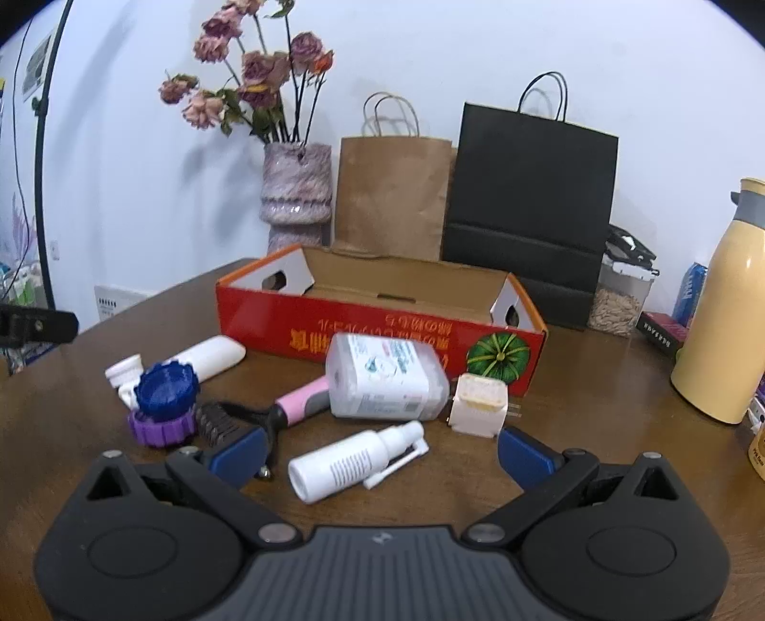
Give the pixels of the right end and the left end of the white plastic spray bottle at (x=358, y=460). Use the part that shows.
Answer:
(x=425, y=434) and (x=291, y=485)
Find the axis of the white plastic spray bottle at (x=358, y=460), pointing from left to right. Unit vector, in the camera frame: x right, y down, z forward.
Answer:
x=0.78, y=-0.08, z=0.62
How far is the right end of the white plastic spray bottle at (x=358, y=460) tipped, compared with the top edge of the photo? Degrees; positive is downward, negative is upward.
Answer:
-21
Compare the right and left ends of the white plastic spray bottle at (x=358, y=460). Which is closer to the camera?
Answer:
left
